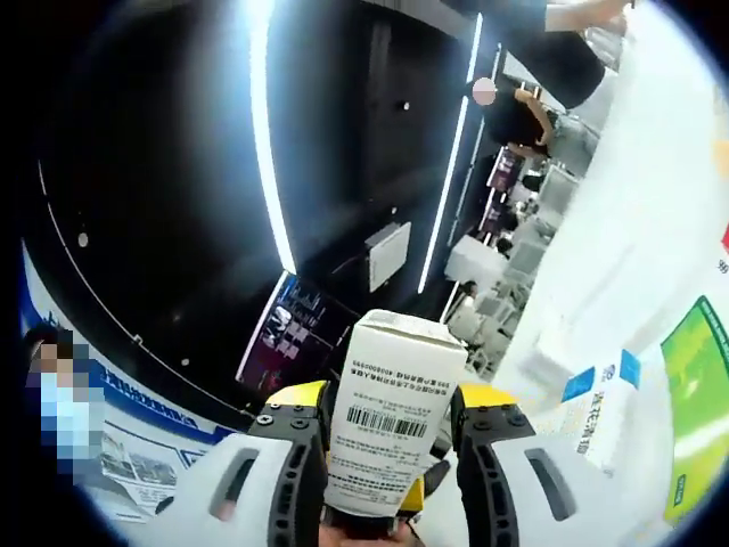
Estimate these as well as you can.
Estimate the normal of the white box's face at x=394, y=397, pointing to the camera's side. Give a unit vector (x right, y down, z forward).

x=-0.21, y=-0.19, z=-0.96

